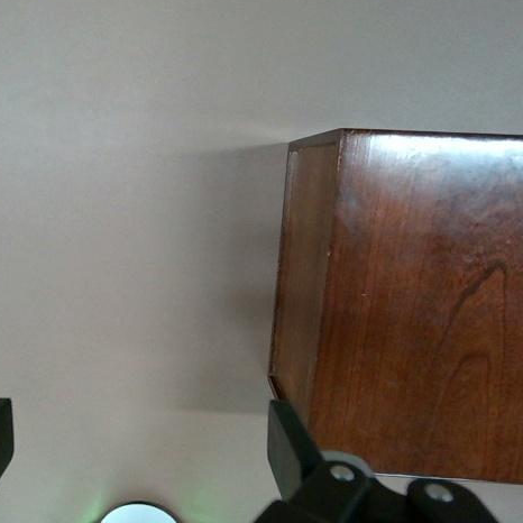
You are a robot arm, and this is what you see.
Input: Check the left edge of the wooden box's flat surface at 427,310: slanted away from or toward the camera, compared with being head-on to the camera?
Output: Toward.
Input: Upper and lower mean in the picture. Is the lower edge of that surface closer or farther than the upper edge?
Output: Farther.
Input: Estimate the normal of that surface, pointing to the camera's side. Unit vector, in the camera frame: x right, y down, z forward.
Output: (0.15, 0.20, -0.97)
